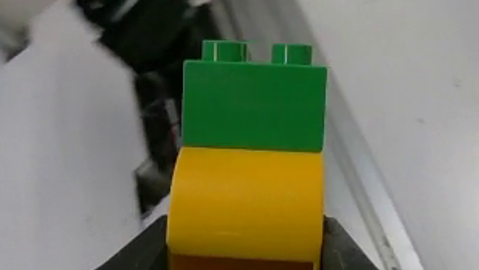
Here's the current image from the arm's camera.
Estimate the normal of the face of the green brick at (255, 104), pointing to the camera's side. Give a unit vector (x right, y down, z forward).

(-0.07, 0.10, -0.99)

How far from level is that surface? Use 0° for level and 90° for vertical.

46°

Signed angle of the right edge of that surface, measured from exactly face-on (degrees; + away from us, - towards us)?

-3

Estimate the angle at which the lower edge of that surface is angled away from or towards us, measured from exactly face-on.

3° away

